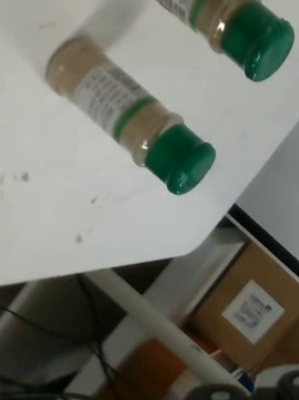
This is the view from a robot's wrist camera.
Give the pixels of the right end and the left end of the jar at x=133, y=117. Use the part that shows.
x=202, y=177 and x=56, y=51
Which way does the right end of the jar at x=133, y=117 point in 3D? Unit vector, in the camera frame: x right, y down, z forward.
[0.70, 0.63, -0.34]
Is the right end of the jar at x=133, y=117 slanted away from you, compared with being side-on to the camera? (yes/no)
No.
